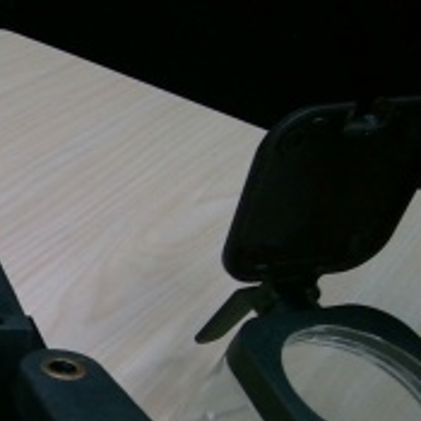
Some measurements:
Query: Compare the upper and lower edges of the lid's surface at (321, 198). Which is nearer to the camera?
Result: upper
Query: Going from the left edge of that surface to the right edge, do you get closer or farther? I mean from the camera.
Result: farther
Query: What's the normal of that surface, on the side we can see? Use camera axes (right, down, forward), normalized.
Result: (0.52, 0.48, -0.71)
